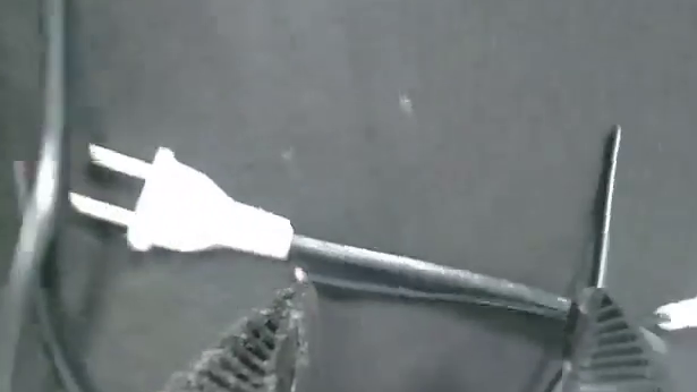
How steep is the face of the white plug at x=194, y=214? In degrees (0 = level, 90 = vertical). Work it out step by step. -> Normal (right, down, forward): [0.29, -0.08, -0.95]
Up: [0.29, -0.06, -0.95]
Result: 1 deg
